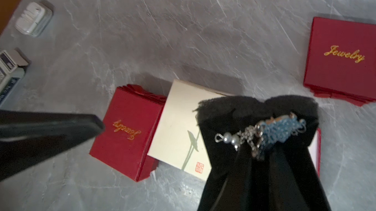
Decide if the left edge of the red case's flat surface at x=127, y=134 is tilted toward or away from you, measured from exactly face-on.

away

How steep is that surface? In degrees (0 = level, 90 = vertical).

1°

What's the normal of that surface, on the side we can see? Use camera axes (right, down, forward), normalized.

[-0.53, -0.03, -0.84]

